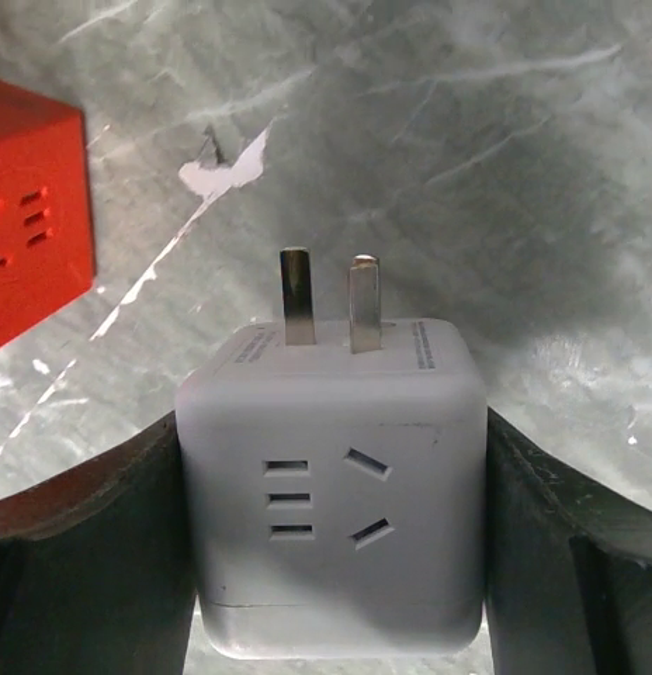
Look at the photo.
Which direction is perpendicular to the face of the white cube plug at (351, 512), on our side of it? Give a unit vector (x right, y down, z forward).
(-0.11, 0.21, -0.97)
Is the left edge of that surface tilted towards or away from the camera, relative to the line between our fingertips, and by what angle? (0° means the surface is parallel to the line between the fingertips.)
2° away
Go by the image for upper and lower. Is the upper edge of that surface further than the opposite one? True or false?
False
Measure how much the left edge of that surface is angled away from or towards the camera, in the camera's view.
4° away
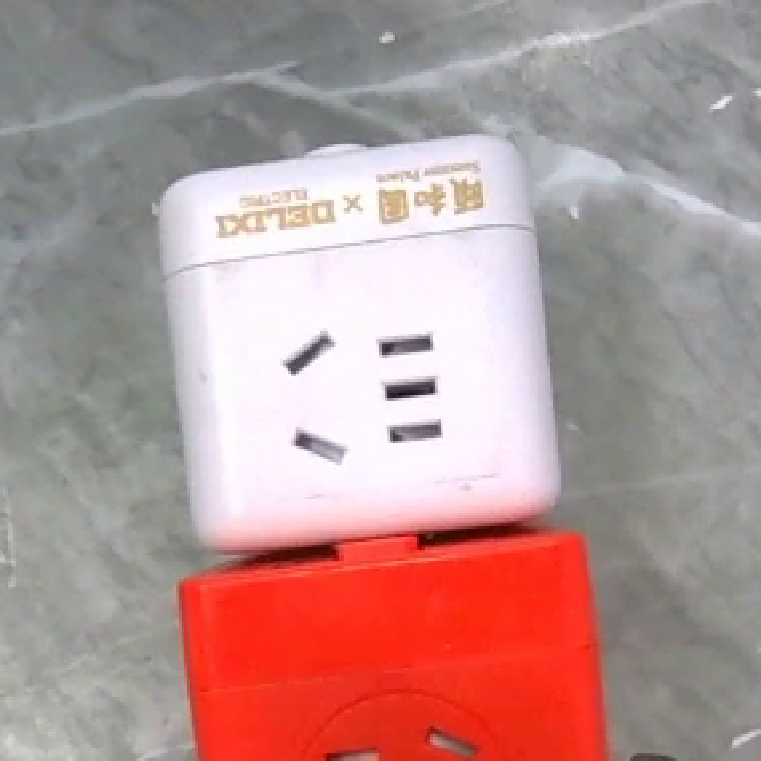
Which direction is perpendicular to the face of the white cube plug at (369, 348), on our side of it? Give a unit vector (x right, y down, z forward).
(0.01, -0.15, -0.99)
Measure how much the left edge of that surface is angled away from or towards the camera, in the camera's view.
0°
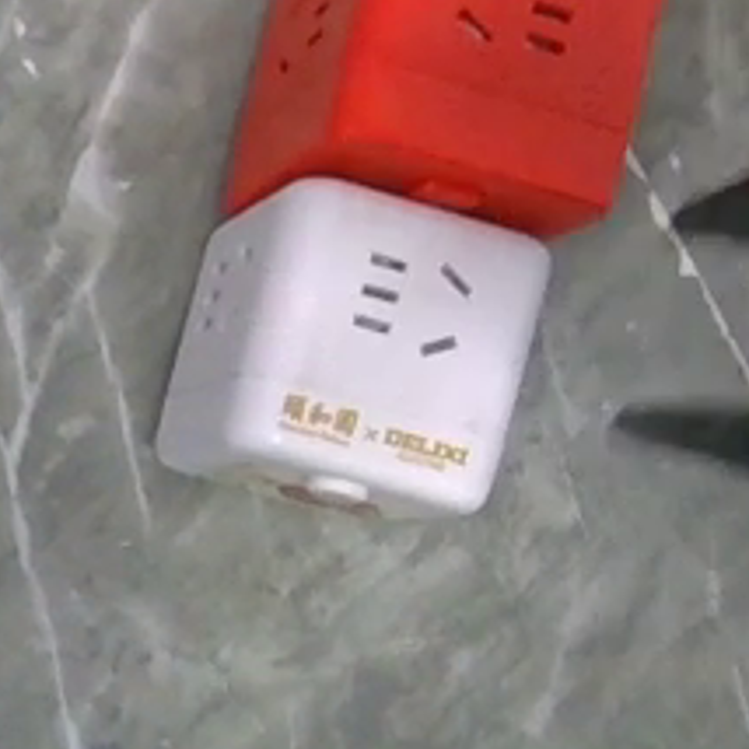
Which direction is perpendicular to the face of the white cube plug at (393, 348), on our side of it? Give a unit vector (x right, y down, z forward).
(0.48, -0.07, -0.88)
